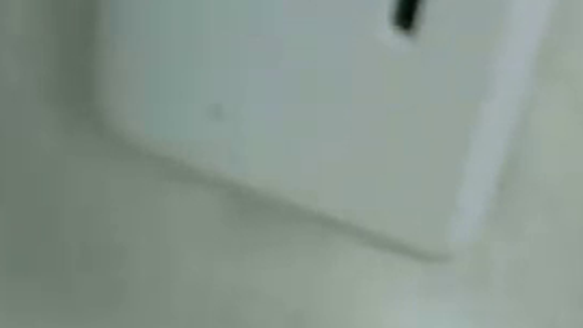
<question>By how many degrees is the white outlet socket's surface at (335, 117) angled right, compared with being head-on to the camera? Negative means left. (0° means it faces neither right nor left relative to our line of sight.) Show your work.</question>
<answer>Normal (right, down, forward): x=-0.32, y=0.33, z=-0.89
Result: -17</answer>
